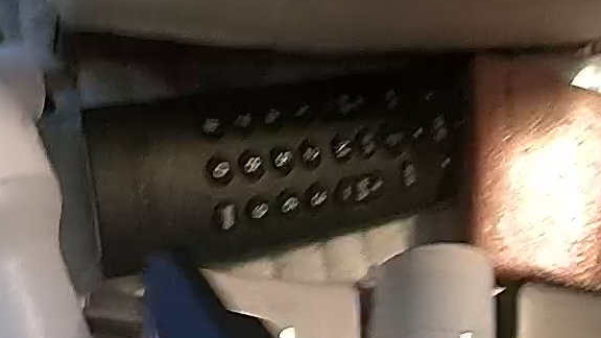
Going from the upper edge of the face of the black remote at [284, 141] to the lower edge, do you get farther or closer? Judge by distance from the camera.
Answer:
closer
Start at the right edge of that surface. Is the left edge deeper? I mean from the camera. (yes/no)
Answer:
no
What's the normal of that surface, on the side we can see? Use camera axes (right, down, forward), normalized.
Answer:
[0.49, -0.25, -0.84]
